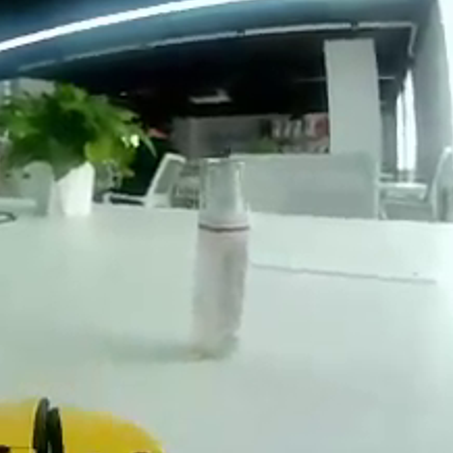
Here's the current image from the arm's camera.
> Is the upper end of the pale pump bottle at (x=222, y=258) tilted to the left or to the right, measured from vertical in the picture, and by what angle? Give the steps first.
Ends: upper (x=222, y=159); lower (x=217, y=357)
Result: 1 deg to the right
